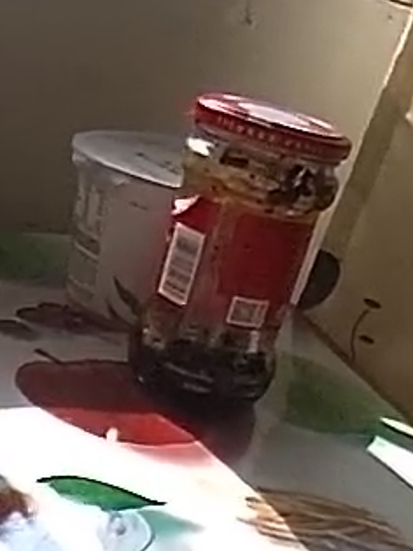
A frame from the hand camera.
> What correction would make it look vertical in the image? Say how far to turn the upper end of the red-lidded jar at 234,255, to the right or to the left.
Turn it left by 16°
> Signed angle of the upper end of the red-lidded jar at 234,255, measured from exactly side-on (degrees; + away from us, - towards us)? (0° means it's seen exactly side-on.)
-15
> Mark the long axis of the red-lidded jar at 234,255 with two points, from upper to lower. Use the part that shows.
278,106 and 190,406
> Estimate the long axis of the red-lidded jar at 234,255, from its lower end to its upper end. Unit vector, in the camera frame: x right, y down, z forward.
(0.25, -0.93, -0.28)
